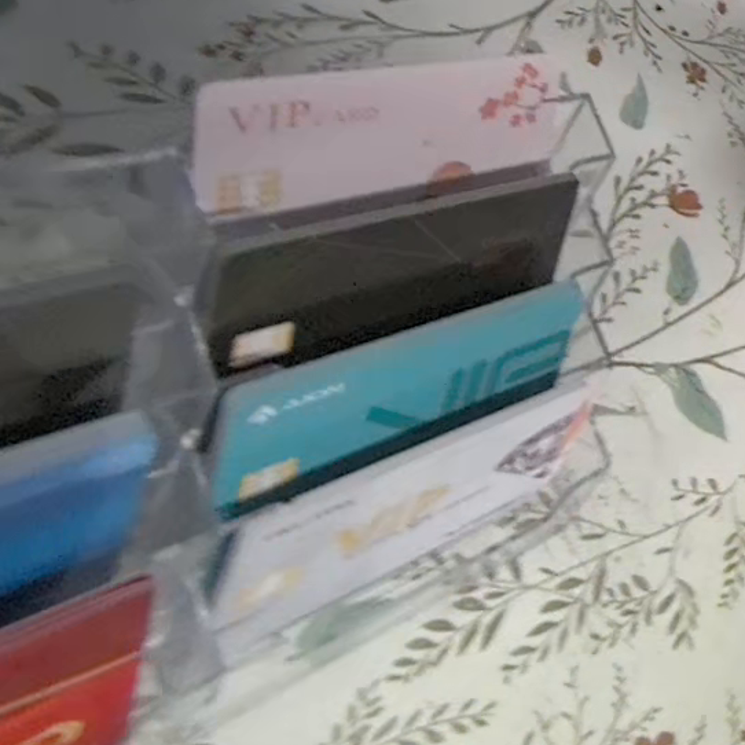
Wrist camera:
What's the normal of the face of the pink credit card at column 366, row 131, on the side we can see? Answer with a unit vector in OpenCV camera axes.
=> x=0.50, y=0.43, z=-0.75
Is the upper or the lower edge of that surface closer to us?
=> The upper edge
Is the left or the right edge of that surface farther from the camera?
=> The right edge
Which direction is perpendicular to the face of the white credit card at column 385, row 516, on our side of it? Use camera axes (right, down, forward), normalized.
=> x=0.46, y=0.72, z=-0.51
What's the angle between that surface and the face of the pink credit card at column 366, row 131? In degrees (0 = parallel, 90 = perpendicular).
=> 22 degrees
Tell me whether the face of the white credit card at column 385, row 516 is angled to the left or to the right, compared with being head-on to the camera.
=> To the right
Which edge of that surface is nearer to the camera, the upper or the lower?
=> The upper edge
